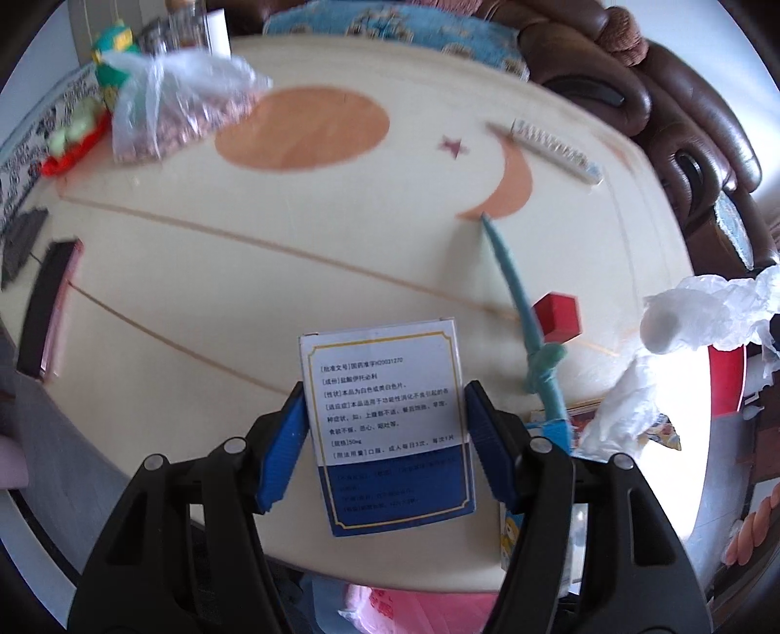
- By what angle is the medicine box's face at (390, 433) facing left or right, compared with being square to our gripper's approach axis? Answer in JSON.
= {"direction": "right", "degrees": 7}
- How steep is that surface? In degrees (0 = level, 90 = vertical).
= 10 degrees
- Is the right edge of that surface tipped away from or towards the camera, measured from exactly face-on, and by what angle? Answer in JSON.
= {"direction": "away", "degrees": 7}
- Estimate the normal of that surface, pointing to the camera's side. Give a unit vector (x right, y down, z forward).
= [0.12, -0.17, -0.98]
